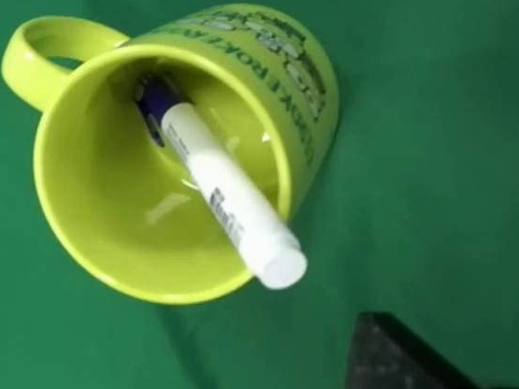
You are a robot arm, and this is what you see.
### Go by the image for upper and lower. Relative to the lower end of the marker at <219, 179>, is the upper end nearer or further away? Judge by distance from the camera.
Further away.

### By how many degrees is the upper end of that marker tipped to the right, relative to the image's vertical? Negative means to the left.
-37

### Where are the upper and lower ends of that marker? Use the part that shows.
<144, 78> and <296, 282>

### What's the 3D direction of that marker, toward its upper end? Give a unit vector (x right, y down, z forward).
[-0.40, -0.51, 0.77]

